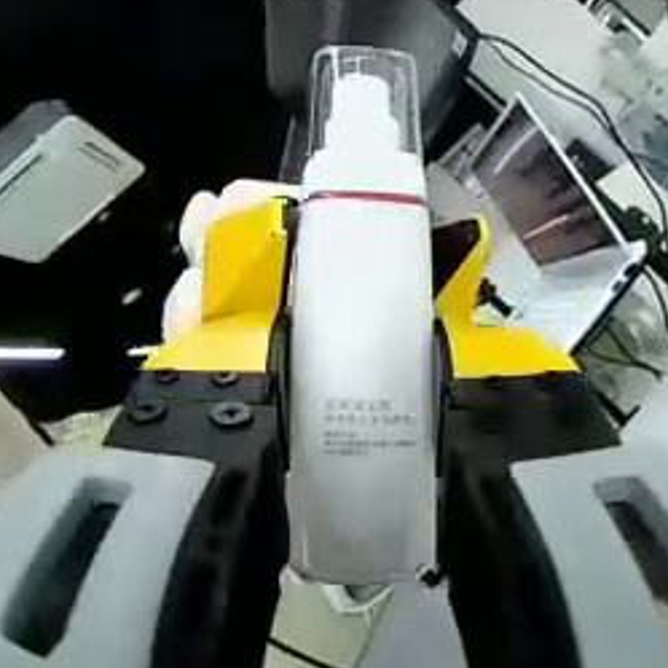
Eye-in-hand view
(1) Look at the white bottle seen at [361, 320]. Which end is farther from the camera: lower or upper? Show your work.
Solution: Ends: lower [358, 583]; upper [364, 49]
Axis, upper to lower (right, down, forward): [-0.03, 0.99, -0.13]
Result: Upper.
